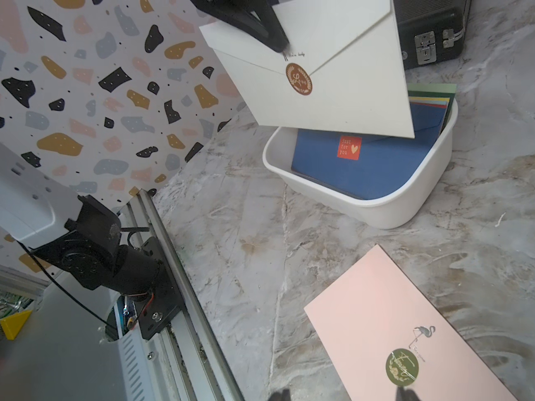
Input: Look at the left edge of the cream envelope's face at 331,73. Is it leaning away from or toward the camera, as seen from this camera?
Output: Away.
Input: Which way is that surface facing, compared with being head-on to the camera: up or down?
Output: Down.
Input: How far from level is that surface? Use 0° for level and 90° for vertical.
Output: 87°.
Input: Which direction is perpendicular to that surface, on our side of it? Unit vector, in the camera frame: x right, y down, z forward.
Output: (-0.59, 0.75, -0.30)
